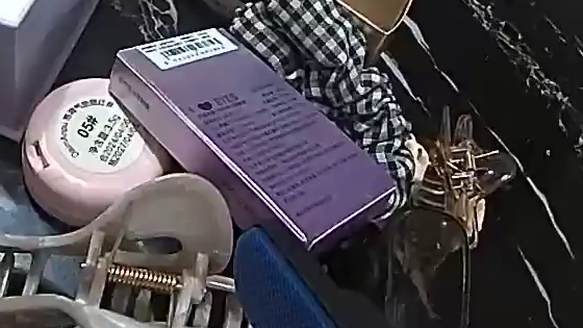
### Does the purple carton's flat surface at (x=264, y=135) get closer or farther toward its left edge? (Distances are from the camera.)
Closer

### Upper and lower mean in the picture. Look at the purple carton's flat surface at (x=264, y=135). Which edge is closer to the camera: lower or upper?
Lower

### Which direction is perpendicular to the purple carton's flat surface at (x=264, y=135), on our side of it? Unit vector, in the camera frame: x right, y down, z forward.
x=0.38, y=-0.72, z=-0.58

